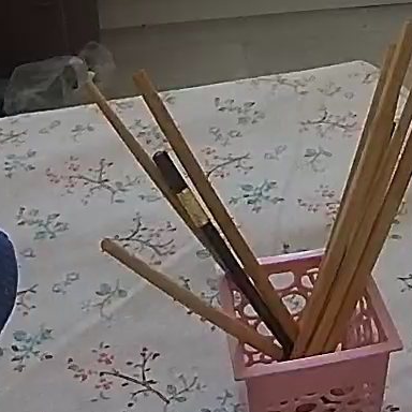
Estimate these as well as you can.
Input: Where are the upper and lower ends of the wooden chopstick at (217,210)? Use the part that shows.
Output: (137,71) and (302,346)
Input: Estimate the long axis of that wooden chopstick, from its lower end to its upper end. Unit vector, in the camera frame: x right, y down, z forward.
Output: x=-0.50, y=-0.85, z=-0.13
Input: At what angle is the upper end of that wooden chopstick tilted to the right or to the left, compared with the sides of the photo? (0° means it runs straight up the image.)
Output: 31° to the left
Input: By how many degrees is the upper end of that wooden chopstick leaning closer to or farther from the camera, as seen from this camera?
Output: 9° closer to the camera
